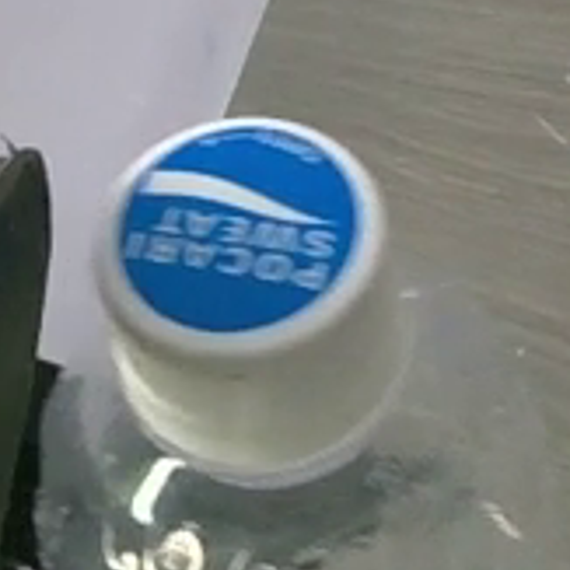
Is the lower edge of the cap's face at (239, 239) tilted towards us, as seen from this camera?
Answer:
yes
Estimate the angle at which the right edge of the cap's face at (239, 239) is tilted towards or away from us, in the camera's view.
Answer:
6 degrees towards
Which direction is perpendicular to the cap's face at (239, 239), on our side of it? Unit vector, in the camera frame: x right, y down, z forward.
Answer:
x=-0.08, y=-0.38, z=-0.92
